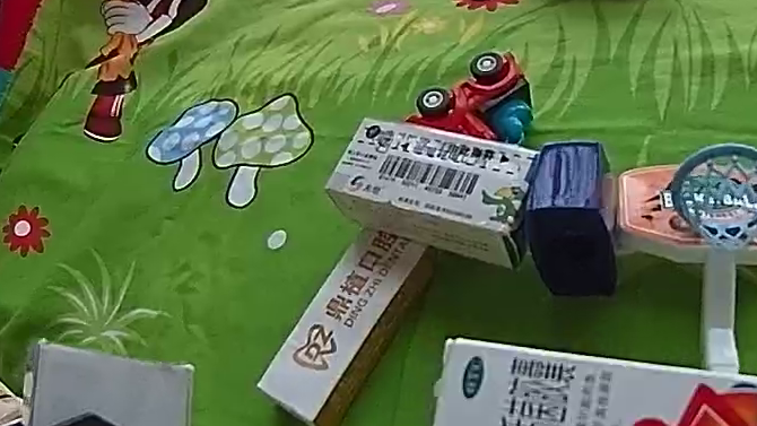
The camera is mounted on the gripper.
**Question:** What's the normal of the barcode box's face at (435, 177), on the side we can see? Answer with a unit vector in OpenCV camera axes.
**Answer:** (-0.37, -0.49, -0.79)

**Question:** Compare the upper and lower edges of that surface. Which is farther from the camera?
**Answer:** the upper edge

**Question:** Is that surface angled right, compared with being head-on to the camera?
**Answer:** no

